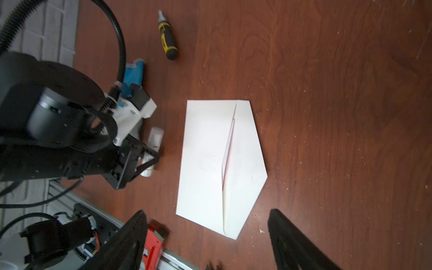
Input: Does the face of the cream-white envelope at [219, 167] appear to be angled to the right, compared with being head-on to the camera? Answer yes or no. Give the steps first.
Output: Normal (right, down, forward): (-0.41, -0.03, -0.91)
Result: No
